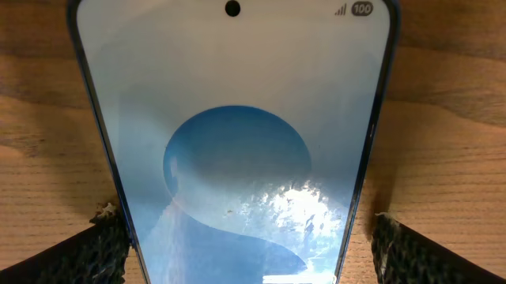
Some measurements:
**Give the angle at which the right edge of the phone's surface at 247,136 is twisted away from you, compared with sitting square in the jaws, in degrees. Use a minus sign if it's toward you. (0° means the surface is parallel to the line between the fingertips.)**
0

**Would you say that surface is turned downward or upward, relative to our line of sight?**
down

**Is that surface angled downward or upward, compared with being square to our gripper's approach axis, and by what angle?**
1° down

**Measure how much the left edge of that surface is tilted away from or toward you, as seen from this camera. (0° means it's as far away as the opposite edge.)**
2° away

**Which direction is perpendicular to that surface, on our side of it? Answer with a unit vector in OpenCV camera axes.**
x=-0.01, y=0.45, z=-0.89

